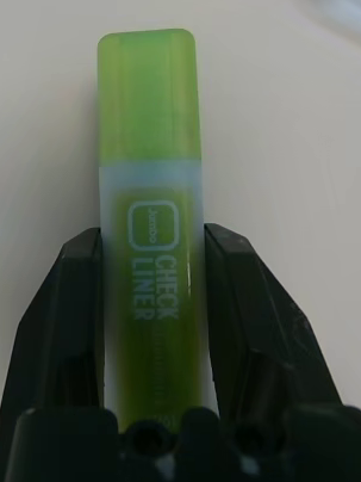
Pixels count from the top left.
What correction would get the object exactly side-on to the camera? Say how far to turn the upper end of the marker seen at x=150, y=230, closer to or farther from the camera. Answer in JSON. {"turn": "closer", "degrees": 6}
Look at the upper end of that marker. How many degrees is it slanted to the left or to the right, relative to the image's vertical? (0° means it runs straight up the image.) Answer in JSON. {"direction": "none", "degrees": 0}
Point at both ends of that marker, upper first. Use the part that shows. x=149, y=30 and x=152, y=430
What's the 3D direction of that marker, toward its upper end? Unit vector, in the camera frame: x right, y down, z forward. x=-0.01, y=-1.00, z=0.07
